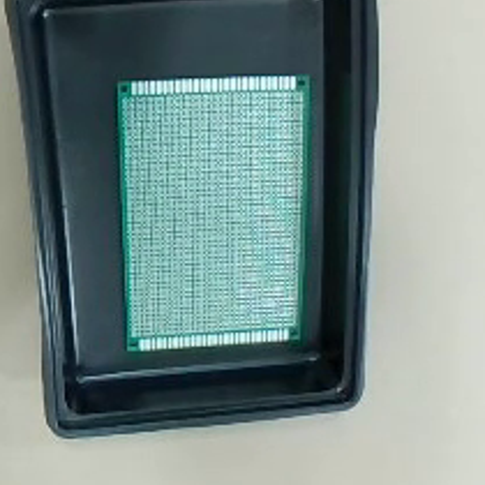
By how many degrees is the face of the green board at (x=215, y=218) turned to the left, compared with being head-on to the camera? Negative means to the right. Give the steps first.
Normal (right, down, forward): [0.20, 0.32, -0.93]
Result: -11

